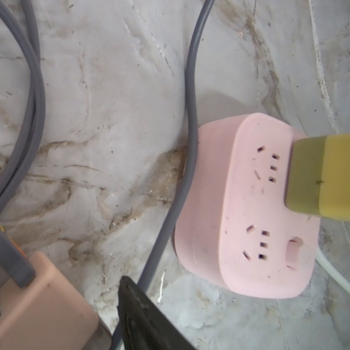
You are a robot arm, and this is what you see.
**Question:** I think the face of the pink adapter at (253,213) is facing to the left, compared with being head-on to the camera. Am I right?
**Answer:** No.

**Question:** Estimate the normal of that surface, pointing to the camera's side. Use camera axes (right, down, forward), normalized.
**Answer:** x=0.77, y=0.00, z=-0.64

